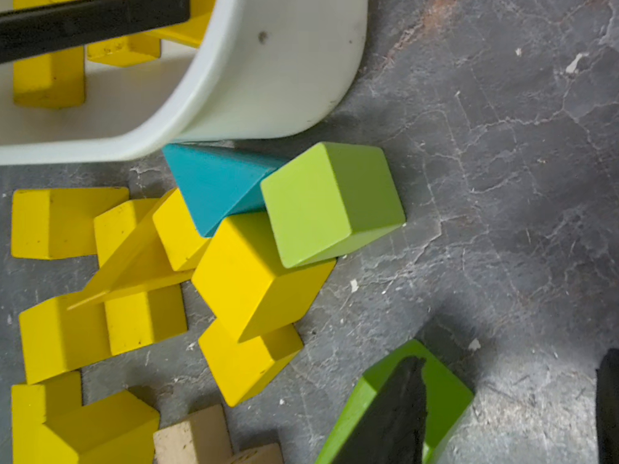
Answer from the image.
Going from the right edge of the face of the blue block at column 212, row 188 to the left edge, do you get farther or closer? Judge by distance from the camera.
Farther
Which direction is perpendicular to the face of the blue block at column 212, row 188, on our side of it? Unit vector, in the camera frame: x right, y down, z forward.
[-0.70, 0.09, -0.71]
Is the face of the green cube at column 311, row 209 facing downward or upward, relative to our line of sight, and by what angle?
Downward by 5 degrees
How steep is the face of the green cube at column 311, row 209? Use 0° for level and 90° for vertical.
1 degree
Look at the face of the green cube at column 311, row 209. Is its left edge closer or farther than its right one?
Farther
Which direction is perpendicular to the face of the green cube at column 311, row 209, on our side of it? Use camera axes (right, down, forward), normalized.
[-0.70, 0.10, -0.71]
